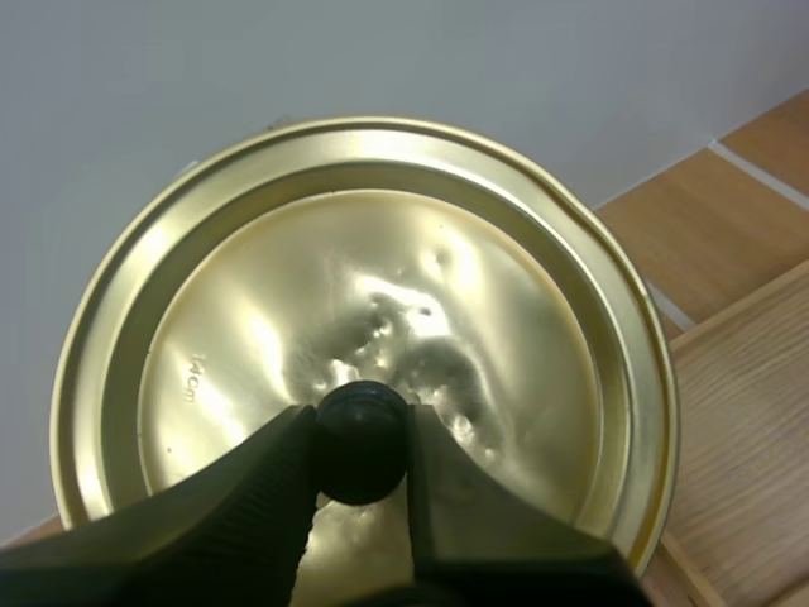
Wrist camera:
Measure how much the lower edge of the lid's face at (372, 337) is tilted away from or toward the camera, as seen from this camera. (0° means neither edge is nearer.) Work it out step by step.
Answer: Normal (right, down, forward): (-0.02, -0.08, -1.00)
Result: Toward the camera by 1 degree
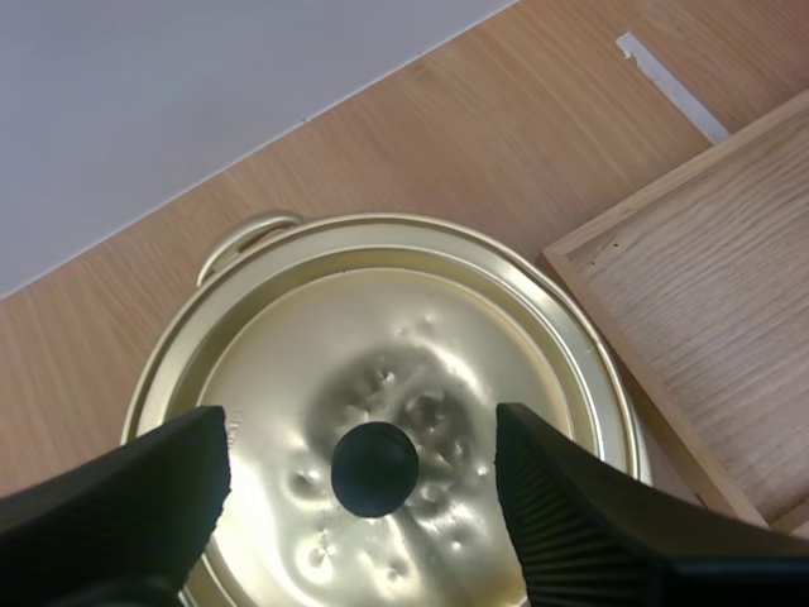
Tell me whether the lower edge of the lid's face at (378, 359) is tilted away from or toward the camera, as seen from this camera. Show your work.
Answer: Normal (right, down, forward): (-0.07, -0.32, -0.94)
Result: Toward the camera
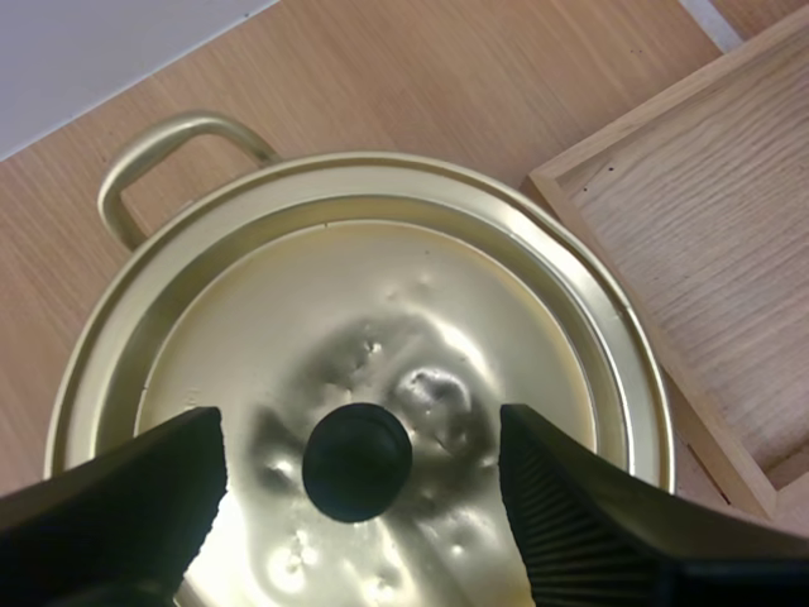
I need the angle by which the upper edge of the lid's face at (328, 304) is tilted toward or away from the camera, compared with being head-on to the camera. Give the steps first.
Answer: Normal (right, down, forward): (-0.01, -0.22, -0.98)
Result: Away from the camera by 13 degrees
